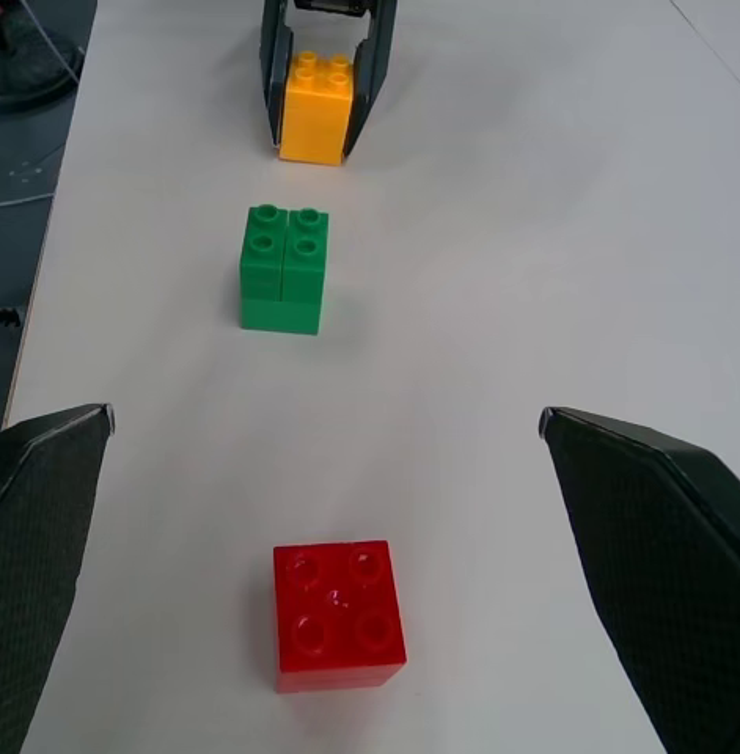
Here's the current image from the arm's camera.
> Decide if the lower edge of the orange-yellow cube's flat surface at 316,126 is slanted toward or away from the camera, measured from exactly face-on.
Away.
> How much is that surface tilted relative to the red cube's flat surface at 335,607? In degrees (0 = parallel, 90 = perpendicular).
82°.
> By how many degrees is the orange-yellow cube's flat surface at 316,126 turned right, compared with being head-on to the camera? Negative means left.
-6
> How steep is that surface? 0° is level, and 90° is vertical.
88°.
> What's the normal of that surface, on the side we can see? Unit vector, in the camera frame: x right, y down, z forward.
(-0.04, 0.79, -0.62)
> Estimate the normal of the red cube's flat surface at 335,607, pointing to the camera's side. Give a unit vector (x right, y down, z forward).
(0.13, -0.49, -0.86)
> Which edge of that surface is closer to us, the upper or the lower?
Lower.
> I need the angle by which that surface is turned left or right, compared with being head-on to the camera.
5° right.
